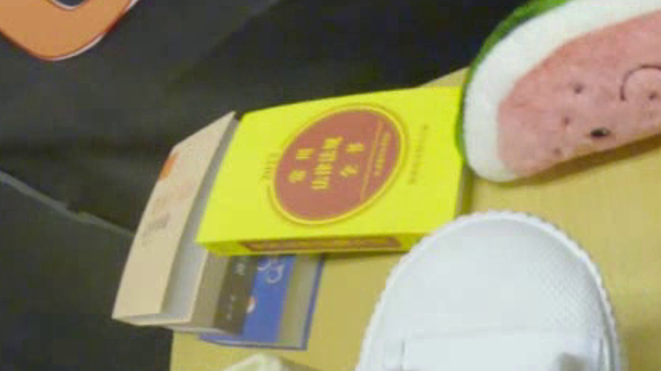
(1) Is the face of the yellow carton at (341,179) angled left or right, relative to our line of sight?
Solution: Left.
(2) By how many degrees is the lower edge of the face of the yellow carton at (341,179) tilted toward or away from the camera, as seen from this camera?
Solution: 34 degrees toward the camera.
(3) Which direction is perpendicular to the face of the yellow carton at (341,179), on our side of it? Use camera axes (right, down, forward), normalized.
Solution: [-0.42, -0.50, -0.76]
